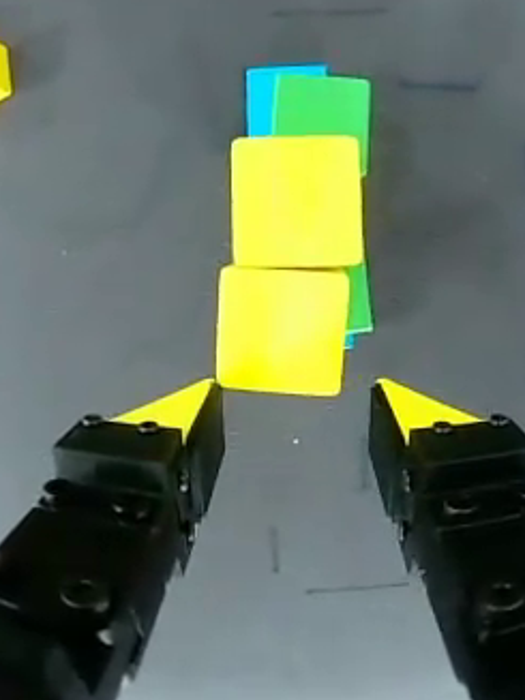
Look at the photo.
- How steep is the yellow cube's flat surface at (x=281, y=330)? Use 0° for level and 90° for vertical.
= 1 deg.
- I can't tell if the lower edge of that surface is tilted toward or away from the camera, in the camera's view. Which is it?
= Away.
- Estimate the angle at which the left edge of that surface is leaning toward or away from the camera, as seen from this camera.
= 5 deg away.
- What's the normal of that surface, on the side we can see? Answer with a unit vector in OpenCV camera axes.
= [-0.12, 0.30, -0.95]
